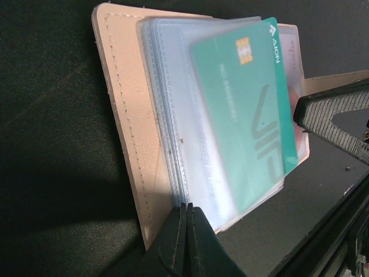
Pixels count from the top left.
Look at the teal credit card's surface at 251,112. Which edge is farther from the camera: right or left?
The right edge.
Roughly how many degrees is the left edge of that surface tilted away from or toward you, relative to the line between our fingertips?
35 degrees toward me.
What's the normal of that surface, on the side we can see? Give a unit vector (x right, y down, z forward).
(0.56, 0.12, -0.82)
